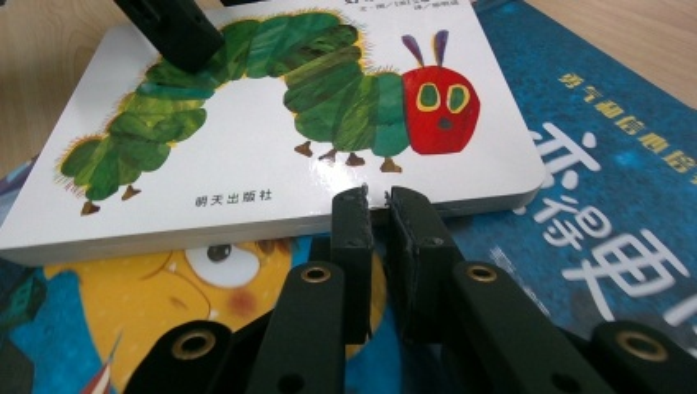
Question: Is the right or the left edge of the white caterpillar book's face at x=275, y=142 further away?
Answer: The left edge

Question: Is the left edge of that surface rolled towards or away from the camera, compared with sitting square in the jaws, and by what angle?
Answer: Away from the camera by 6 degrees

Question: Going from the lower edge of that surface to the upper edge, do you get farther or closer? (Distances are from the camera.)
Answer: Farther

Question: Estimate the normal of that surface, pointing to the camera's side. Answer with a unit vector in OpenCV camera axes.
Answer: x=-0.10, y=-0.53, z=-0.84

